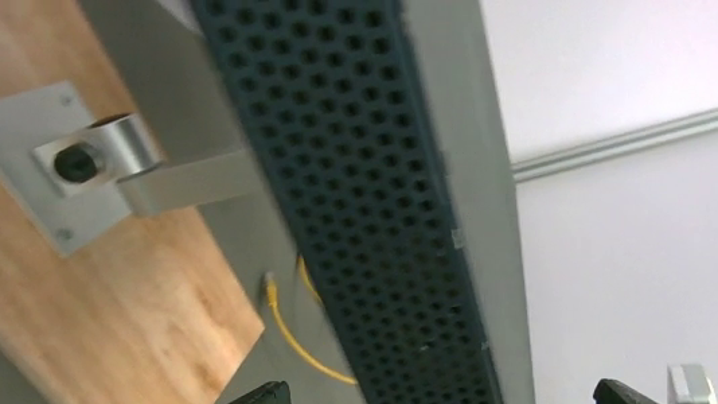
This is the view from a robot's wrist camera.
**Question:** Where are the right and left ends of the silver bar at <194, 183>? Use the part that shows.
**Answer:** <259, 168> and <124, 200>

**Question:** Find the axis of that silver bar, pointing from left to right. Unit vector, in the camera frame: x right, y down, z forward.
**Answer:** (0.92, -0.19, -0.33)

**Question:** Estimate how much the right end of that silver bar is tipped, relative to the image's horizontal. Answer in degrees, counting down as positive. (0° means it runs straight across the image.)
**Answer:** -13

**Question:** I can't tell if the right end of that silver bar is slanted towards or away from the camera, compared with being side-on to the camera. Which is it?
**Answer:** towards

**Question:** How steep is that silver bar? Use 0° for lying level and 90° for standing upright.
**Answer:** 87°

